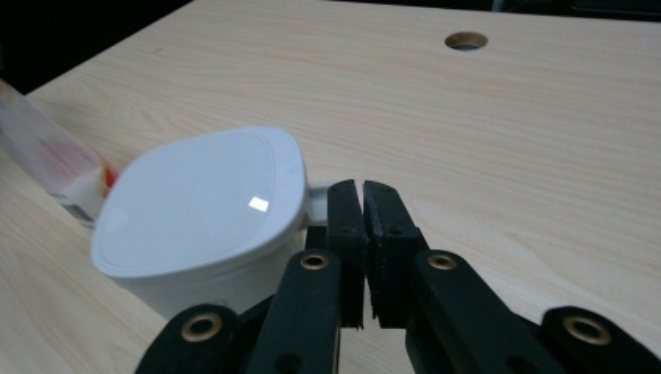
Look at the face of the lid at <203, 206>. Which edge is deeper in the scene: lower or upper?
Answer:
The upper edge.
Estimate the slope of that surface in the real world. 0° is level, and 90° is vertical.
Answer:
2°.
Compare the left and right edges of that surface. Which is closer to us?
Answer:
The right edge.
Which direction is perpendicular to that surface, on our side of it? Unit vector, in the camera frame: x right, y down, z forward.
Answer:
[-0.17, -0.63, -0.76]
